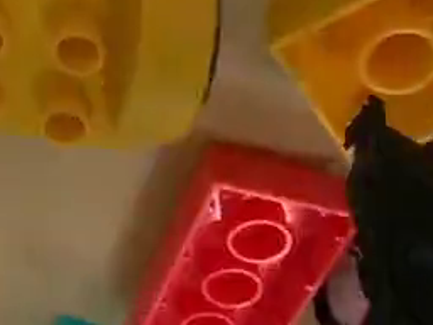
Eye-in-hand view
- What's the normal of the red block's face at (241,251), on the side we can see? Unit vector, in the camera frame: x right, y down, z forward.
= [0.07, 0.68, -0.73]
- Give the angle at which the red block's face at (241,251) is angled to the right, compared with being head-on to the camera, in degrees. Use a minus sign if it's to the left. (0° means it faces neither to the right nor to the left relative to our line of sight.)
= 7
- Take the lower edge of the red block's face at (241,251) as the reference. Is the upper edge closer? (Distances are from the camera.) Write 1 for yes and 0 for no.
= 1
